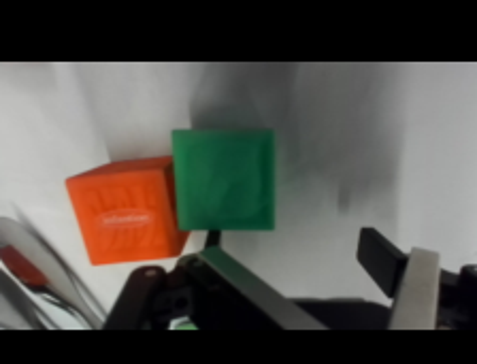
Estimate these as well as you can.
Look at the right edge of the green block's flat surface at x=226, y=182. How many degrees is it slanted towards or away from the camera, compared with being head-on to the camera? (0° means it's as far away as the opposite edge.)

Towards by 6 degrees

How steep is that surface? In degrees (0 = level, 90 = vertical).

3 degrees

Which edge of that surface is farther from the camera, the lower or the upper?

Lower

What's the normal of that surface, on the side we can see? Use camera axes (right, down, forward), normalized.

x=-0.05, y=0.17, z=-0.98

